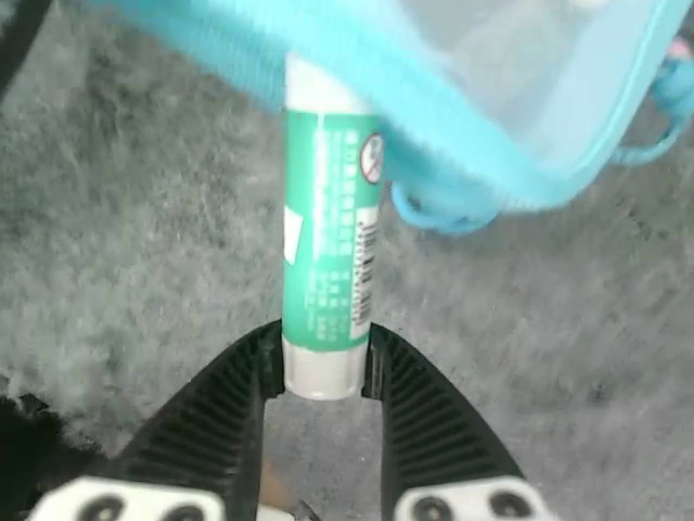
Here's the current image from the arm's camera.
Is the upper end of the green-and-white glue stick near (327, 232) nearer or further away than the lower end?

Nearer.

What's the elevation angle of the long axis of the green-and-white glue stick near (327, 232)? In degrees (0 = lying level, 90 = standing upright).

0°.

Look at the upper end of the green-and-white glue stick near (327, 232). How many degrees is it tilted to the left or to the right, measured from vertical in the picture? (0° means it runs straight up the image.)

2° to the right.

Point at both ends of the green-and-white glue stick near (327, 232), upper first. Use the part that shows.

(334, 57) and (321, 400)

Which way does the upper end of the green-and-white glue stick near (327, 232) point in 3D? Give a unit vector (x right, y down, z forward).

x=0.05, y=-0.91, z=-0.40

